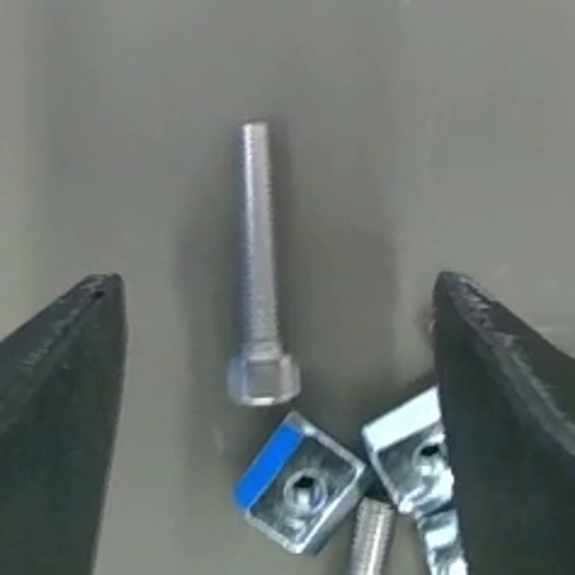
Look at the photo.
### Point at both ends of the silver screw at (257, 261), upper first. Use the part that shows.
(255, 122) and (259, 404)

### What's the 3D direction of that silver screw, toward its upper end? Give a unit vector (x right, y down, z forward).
[-0.01, -0.99, -0.11]

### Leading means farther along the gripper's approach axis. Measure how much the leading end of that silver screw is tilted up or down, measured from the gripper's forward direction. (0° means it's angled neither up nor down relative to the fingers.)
40° up

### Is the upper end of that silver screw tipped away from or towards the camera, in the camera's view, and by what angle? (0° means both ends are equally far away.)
5° towards

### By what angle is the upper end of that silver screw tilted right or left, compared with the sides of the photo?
1° left

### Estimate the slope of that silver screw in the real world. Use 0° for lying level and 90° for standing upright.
1°

